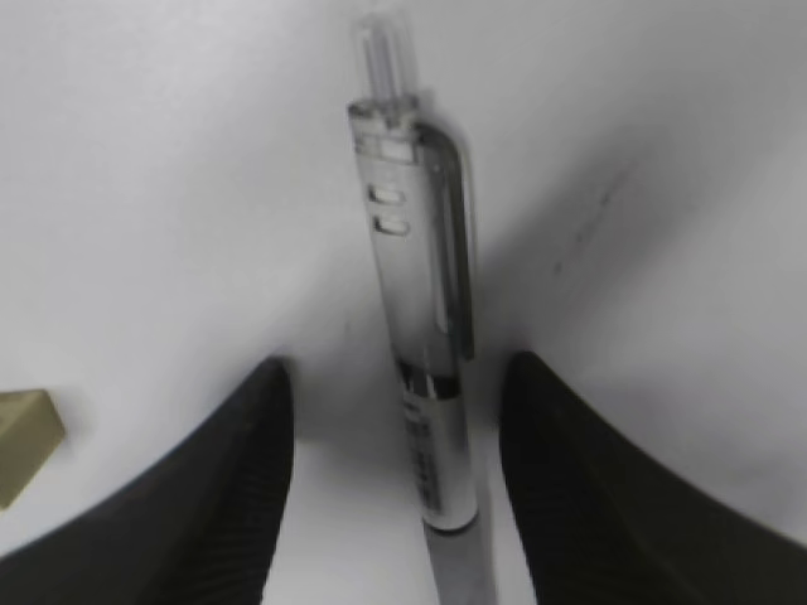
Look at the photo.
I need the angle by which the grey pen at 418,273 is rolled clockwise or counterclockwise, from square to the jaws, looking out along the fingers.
counterclockwise by 8 degrees
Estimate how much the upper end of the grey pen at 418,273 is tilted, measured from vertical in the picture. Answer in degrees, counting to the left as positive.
8
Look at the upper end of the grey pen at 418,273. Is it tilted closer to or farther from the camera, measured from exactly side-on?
closer to the camera
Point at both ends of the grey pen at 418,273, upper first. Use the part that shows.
382,14 and 454,531
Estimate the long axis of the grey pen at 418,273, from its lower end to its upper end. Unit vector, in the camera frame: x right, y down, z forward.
(-0.14, -0.93, -0.35)
